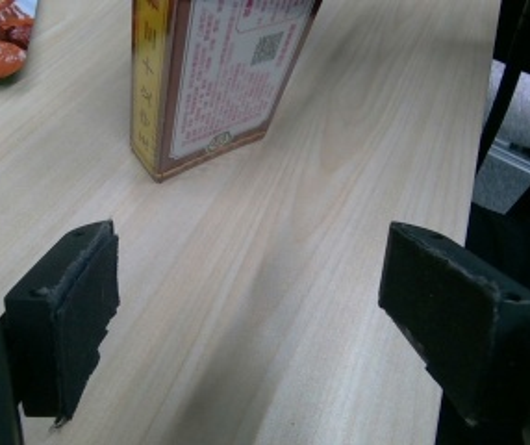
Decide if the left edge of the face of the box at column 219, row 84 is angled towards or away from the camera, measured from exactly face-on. Towards
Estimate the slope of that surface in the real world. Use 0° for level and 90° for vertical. 87°
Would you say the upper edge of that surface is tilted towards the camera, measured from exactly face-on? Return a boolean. True
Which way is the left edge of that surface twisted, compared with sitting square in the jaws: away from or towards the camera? Towards
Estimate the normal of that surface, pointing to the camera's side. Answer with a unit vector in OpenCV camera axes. [0.59, 0.73, -0.33]
